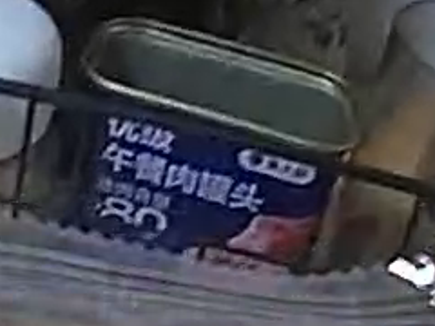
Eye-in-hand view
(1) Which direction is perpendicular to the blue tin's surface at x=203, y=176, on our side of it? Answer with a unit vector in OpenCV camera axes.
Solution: (-0.12, 0.53, -0.84)
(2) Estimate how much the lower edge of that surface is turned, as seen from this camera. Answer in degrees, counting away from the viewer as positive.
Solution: 33
